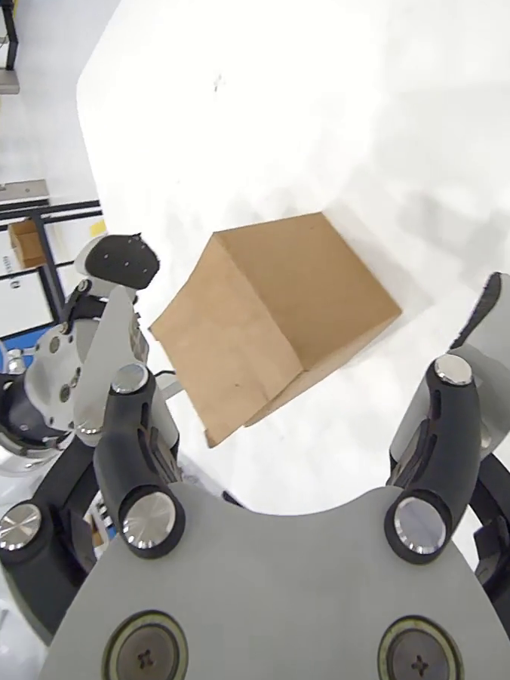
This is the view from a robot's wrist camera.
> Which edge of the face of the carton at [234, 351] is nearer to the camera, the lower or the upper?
upper
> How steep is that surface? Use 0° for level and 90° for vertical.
14°
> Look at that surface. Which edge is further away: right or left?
left
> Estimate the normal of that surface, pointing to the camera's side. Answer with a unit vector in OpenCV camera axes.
x=-0.71, y=0.22, z=-0.67
